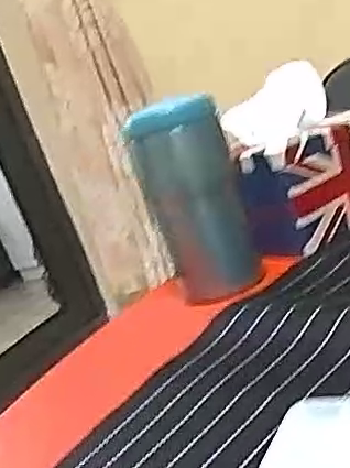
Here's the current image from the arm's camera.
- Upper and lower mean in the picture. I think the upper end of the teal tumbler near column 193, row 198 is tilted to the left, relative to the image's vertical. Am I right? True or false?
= true
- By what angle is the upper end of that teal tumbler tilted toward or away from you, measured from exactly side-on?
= 12° toward
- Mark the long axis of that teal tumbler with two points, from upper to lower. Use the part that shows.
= column 160, row 101 and column 225, row 296
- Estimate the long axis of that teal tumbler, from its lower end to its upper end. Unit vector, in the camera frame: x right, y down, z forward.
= [-0.32, -0.91, -0.25]
